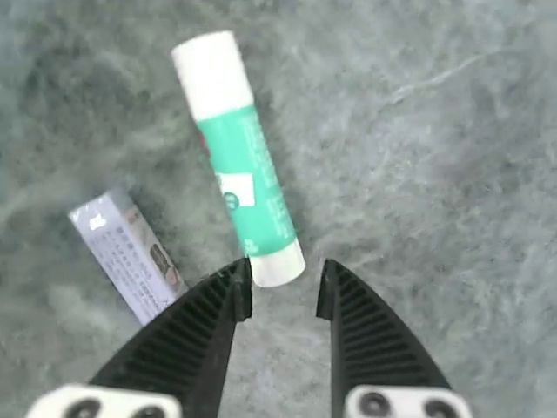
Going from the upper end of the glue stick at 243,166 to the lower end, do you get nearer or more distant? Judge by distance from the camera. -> more distant
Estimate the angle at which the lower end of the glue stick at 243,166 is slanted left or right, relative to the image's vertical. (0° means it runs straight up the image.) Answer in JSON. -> {"direction": "right", "degrees": 19}
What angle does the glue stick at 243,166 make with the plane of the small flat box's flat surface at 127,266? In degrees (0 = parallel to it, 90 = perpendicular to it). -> 4°
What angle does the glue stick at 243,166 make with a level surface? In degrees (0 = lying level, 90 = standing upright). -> 3°
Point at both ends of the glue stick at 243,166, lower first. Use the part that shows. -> 284,284 and 198,36
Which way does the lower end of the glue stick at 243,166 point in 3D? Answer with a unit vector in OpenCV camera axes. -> (0.30, 0.91, 0.30)
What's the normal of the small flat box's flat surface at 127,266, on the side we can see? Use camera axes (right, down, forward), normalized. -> (0.04, 0.23, -0.97)
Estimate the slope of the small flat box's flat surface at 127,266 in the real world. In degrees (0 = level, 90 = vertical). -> 2°
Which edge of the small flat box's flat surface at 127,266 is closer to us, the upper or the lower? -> upper
